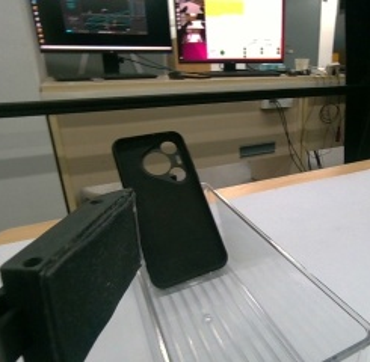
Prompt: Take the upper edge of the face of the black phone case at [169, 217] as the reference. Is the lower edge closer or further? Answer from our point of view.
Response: closer

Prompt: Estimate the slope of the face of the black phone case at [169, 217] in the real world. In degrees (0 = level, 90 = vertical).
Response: 45 deg

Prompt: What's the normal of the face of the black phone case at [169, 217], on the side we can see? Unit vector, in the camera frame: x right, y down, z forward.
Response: (0.14, -0.45, -0.88)

